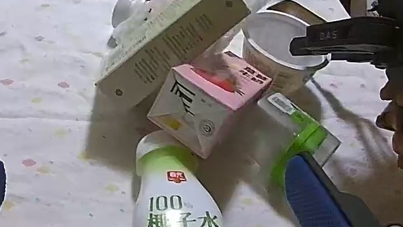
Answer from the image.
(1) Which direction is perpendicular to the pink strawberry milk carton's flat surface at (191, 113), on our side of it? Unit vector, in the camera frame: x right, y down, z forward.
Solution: [-0.39, 0.24, -0.89]
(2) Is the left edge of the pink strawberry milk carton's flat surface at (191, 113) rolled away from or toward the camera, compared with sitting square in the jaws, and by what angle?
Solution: Away from the camera by 33°
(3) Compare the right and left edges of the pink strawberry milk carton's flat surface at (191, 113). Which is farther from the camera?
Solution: The left edge
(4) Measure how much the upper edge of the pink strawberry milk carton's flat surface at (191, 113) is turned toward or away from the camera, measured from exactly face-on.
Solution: Toward the camera by 15°
